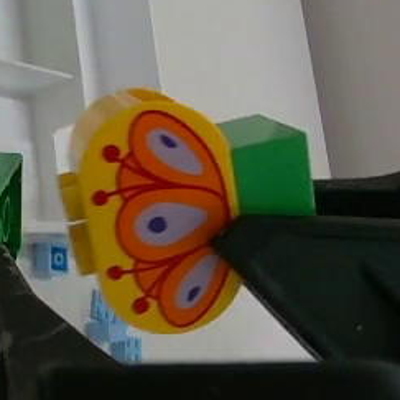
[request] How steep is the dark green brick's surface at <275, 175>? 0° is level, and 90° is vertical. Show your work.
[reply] Normal (right, down, forward): [0.26, 0.21, -0.94]
Up: [0.88, -0.15, -0.46]
Result: 51°
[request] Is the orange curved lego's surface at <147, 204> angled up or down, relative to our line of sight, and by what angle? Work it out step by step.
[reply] Normal (right, down, forward): [0.28, 0.21, -0.94]
Result: 13° down
